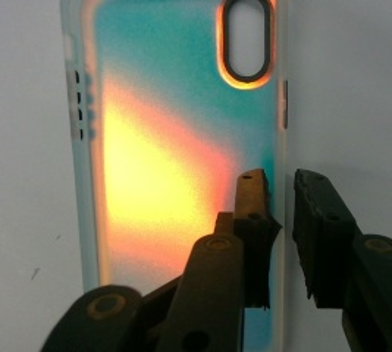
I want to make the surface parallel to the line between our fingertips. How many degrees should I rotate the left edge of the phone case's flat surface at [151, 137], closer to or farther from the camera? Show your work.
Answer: Normal (right, down, forward): x=-0.25, y=0.14, z=-0.96
Line between the fingertips: x=0.99, y=0.01, z=-0.17
Result: turn it closer to the camera by 4 deg
